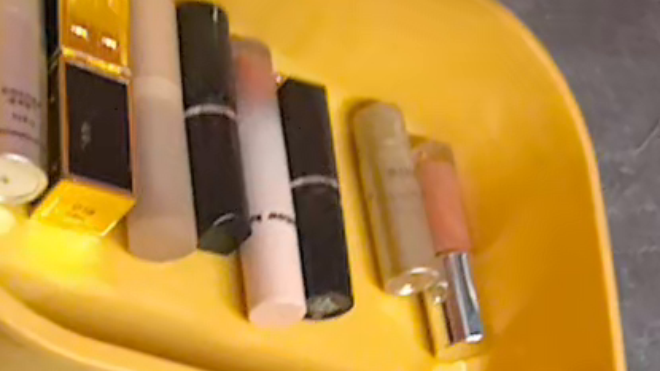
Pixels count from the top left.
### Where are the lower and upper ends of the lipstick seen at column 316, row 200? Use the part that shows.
column 333, row 318 and column 300, row 78

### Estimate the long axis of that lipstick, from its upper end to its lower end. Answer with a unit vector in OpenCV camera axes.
x=0.13, y=0.87, z=-0.47

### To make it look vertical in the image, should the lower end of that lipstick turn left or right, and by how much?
Turn it 8 deg left

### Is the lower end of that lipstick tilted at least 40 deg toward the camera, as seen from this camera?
No

